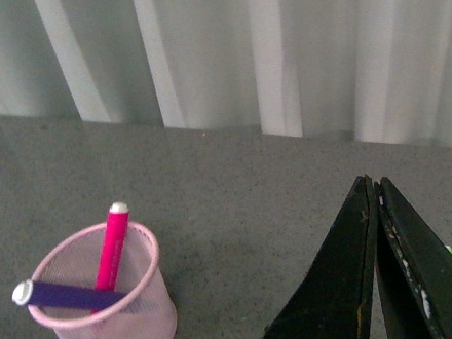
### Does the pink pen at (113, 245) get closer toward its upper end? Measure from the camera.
Yes

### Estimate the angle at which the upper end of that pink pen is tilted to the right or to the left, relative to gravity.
To the right by 30°

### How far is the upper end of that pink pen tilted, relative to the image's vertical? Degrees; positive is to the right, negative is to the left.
11

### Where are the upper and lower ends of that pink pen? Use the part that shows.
(121, 202) and (104, 290)

